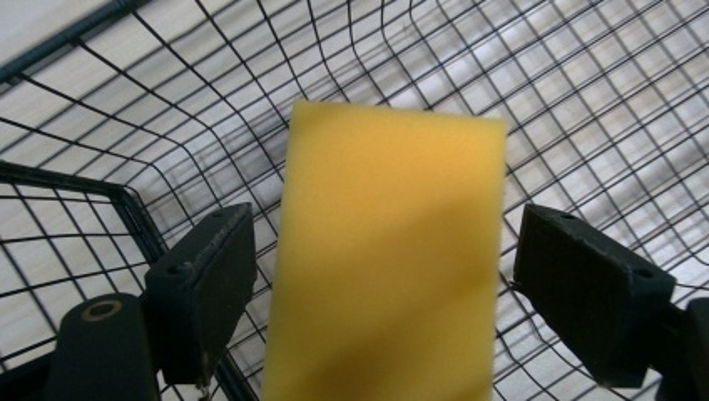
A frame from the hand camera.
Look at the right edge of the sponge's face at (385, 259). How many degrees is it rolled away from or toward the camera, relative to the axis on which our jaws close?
0 deg
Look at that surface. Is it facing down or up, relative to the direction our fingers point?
up
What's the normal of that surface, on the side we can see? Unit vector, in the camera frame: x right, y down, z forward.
x=0.00, y=-0.09, z=-1.00
